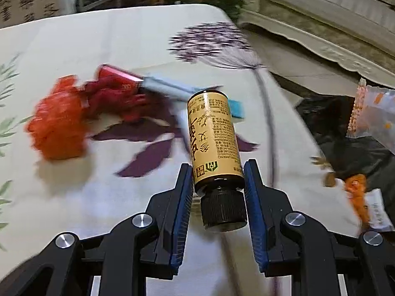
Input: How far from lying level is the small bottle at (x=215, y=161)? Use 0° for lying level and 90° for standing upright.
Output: 11°
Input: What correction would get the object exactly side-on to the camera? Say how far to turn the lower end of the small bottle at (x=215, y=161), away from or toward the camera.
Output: turn it away from the camera by 25°
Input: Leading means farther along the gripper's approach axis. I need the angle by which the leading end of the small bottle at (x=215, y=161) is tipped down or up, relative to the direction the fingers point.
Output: up by 40°
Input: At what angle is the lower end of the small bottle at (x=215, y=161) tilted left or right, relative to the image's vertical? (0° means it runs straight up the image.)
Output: right by 9°
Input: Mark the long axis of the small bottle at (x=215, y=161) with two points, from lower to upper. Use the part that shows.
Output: (x=226, y=231) and (x=205, y=90)
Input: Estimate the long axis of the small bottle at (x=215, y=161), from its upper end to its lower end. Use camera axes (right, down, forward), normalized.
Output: x=0.10, y=0.89, z=-0.44
